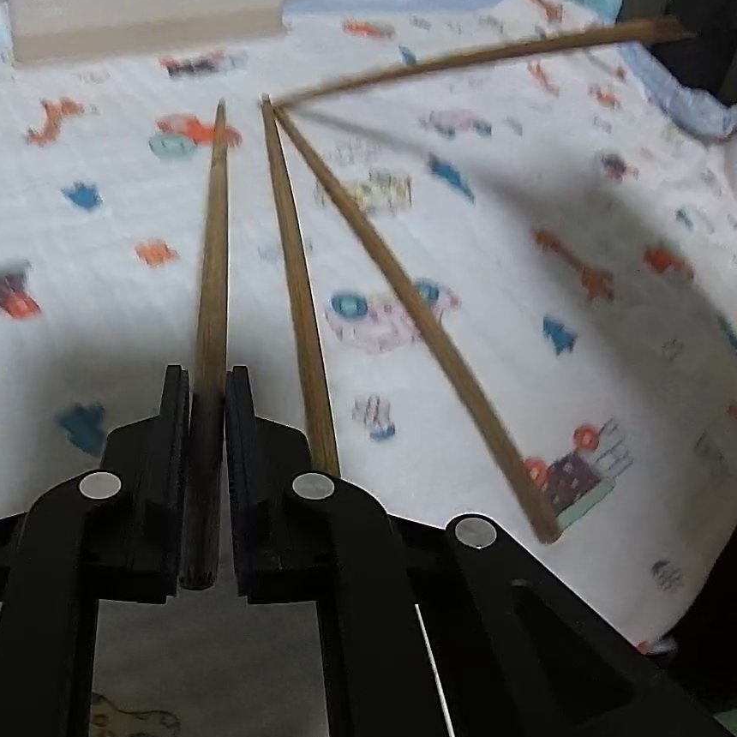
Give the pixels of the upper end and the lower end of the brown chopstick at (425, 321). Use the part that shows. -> (274, 109) and (553, 541)
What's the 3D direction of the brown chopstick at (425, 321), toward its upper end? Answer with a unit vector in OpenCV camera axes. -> x=-0.46, y=-0.82, z=0.35
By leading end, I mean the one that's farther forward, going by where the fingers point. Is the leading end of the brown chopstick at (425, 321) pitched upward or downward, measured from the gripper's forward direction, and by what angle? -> Up by 32°
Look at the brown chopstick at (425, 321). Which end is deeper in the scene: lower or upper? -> Upper
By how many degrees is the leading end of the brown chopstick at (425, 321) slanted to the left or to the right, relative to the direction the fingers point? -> Left by 21°
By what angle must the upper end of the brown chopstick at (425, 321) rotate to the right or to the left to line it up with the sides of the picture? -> Turn it right by 33°
